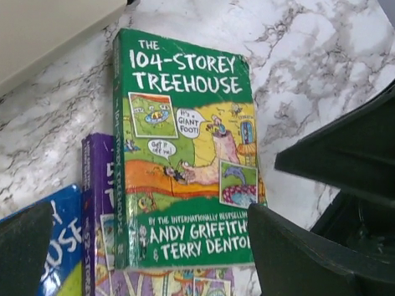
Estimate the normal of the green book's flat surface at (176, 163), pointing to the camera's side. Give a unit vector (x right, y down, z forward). [0.54, -0.35, -0.76]
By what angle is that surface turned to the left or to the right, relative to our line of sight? 31° to the right
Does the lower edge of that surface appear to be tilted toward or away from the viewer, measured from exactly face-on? Toward the viewer
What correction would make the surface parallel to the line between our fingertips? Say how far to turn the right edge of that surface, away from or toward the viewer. Turn it 28° toward the viewer
